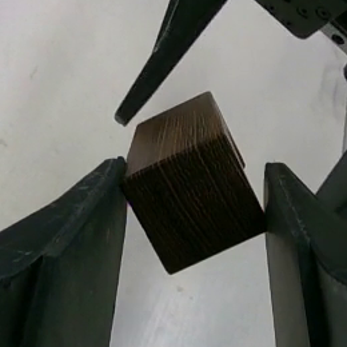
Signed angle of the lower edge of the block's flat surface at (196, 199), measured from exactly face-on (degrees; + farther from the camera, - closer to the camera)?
24
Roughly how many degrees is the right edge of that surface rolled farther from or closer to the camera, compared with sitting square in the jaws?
farther by 4°
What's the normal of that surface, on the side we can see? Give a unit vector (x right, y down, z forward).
(0.00, 0.36, -0.93)
